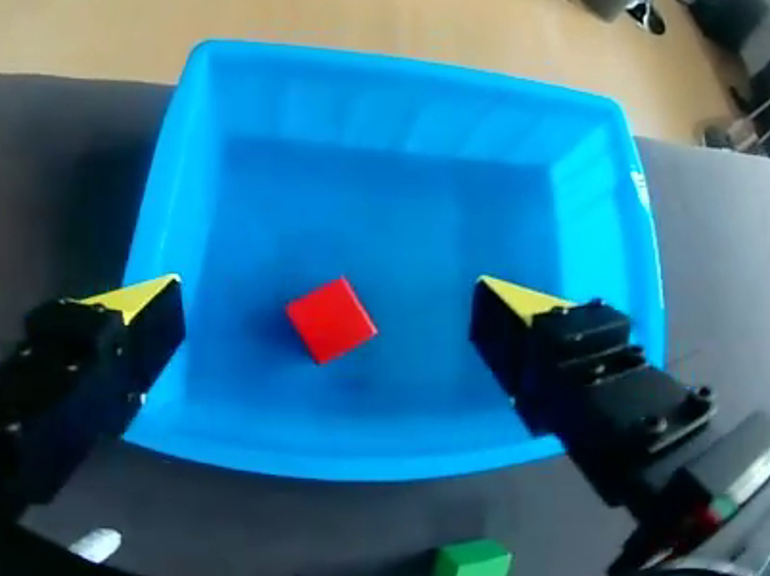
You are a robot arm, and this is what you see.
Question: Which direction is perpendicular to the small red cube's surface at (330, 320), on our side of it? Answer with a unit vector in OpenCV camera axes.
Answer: (0.26, -0.08, -0.96)

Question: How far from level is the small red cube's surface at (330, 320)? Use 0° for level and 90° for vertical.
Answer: 8°

